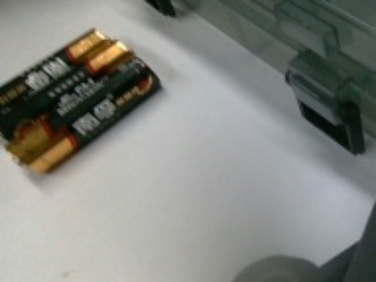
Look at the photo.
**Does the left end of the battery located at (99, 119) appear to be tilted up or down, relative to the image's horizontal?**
Down.

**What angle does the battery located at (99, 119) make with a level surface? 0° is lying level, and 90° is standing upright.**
3 deg.

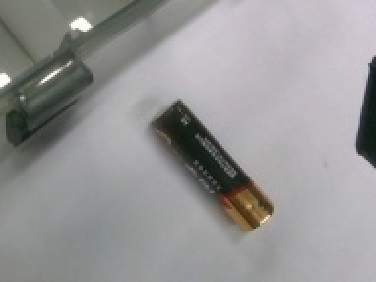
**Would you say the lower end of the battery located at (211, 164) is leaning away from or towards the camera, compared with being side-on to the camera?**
Away.

